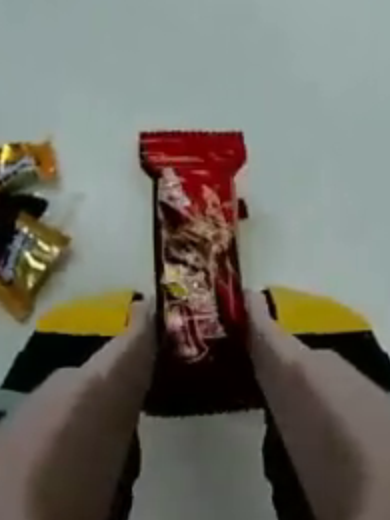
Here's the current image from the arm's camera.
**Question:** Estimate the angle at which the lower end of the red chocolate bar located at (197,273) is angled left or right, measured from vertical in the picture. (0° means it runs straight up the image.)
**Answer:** 4° right

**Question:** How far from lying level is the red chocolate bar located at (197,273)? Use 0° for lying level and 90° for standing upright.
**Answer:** 1°

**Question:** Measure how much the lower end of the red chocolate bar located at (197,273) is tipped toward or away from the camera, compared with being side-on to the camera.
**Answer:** 18° toward

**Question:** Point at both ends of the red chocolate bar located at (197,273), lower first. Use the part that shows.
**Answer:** (207,414) and (189,131)

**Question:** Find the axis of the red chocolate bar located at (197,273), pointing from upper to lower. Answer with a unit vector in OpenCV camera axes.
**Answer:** x=0.05, y=0.95, z=-0.31

